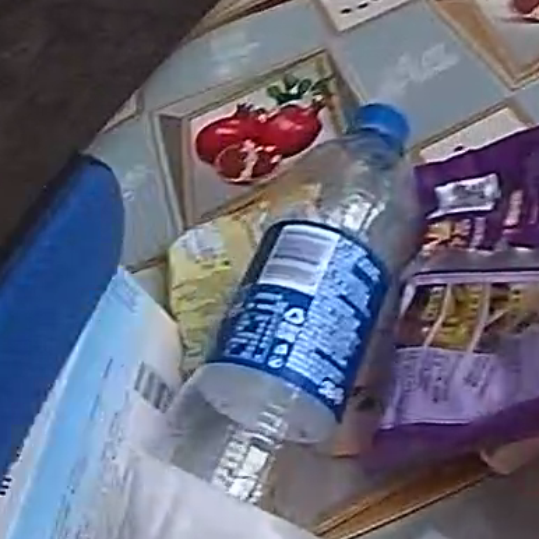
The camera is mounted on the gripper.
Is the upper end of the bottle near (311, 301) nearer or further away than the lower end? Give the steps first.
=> Ends: upper (405, 113); lower (218, 487)
Axis, lower to upper (right, down, forward): x=0.42, y=-0.74, z=0.52
Result: further away
